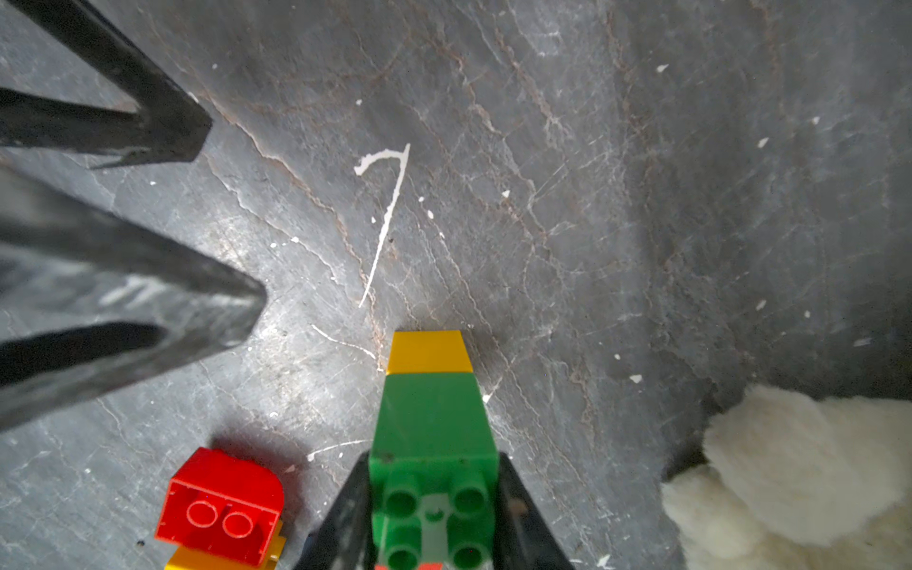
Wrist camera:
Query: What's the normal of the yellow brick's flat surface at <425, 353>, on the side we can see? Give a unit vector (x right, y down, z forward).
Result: x=0.02, y=-0.96, z=-0.28
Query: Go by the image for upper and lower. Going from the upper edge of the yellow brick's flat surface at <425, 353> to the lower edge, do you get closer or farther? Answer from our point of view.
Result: Closer.
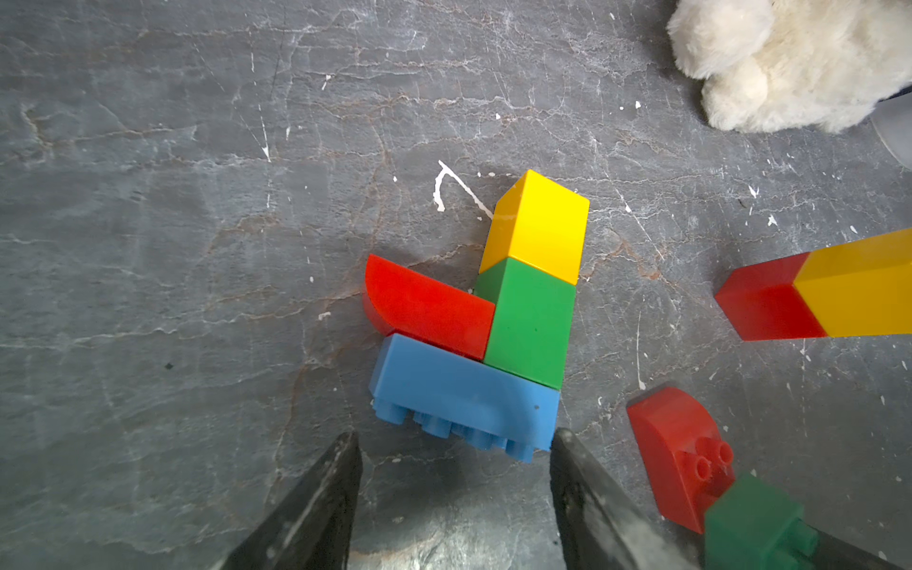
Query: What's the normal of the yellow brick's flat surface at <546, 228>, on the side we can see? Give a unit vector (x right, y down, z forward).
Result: x=0.30, y=-0.18, z=-0.94
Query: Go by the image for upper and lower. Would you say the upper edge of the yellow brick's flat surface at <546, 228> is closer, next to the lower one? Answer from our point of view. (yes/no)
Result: No.
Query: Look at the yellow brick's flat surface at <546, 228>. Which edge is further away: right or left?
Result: Right.
